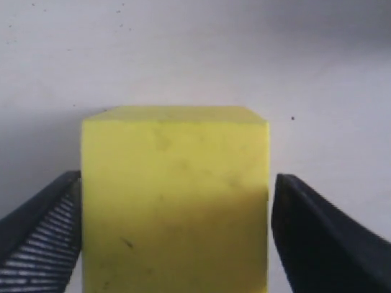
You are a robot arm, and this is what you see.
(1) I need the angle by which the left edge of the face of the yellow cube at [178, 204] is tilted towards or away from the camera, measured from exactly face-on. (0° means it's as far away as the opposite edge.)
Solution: 4 degrees away from the camera
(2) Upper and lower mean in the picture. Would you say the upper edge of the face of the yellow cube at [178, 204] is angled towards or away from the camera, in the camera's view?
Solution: Towards the camera
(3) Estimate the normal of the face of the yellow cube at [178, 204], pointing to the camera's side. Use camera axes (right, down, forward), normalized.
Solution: [-0.02, 0.15, -0.99]
